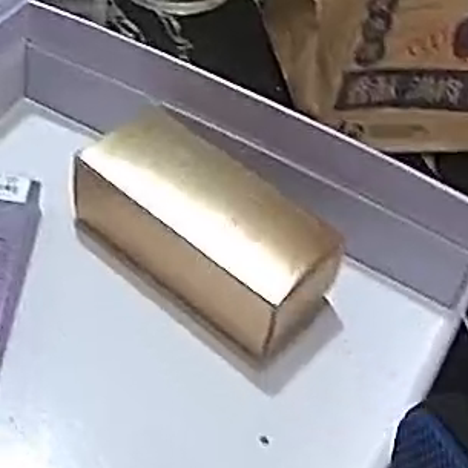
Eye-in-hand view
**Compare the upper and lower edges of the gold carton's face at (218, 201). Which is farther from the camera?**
The upper edge.

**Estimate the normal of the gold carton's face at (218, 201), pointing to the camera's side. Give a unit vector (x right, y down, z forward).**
(0.10, -0.61, -0.78)

